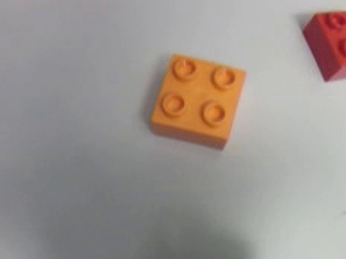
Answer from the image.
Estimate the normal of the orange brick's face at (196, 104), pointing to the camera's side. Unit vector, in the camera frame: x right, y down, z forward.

[-0.04, -0.28, -0.96]

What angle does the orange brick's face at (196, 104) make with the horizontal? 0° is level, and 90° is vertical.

1°.

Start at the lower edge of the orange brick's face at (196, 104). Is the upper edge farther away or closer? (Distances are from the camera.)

Farther away.

